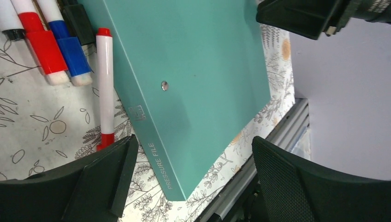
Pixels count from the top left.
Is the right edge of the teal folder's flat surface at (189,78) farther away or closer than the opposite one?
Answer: Farther away
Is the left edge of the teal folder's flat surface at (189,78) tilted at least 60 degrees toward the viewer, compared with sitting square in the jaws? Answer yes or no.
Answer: No
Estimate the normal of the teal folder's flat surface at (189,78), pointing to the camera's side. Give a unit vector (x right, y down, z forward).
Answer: x=0.75, y=0.02, z=-0.66
